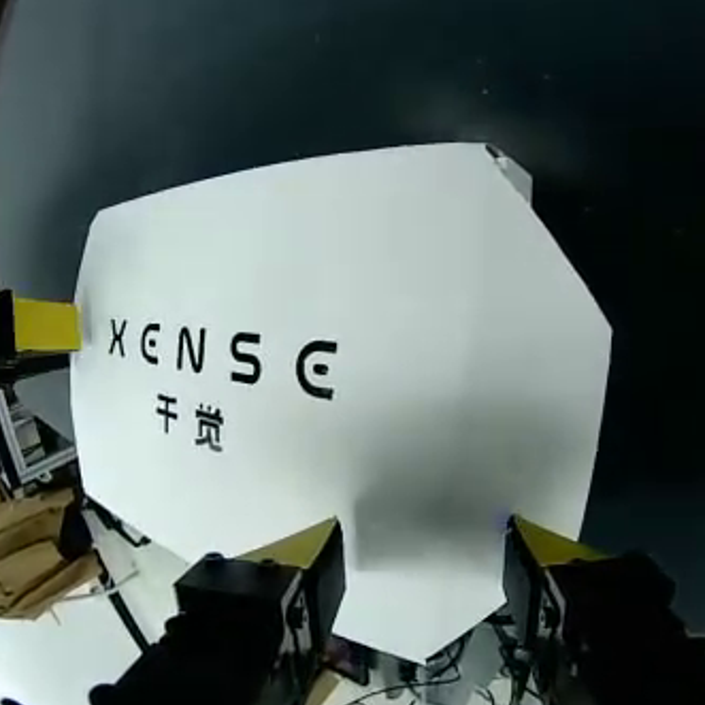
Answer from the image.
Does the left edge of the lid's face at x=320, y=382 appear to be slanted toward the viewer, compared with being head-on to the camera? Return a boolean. False
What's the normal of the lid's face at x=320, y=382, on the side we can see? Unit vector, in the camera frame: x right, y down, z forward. (-0.51, 0.02, -0.86)
